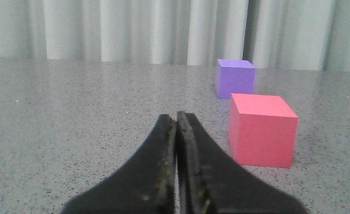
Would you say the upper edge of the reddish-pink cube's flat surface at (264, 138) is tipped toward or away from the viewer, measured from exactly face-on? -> toward
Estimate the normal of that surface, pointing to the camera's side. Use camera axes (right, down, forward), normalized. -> [-0.12, 0.41, -0.91]
